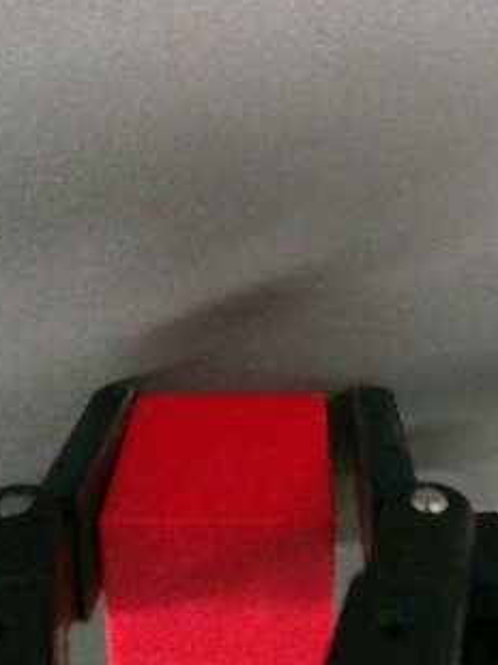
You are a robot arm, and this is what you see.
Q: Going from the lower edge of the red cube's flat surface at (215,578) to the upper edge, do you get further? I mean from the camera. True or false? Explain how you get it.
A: Normal (right, down, forward): [0.00, 0.43, -0.90]
Result: False
